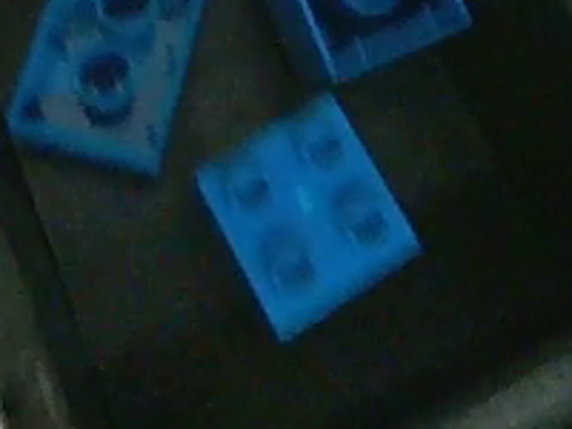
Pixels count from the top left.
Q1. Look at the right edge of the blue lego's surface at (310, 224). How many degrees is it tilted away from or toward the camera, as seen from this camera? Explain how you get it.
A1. Normal (right, down, forward): (0.12, -0.06, -0.99)
Result: Away from the camera by 8°

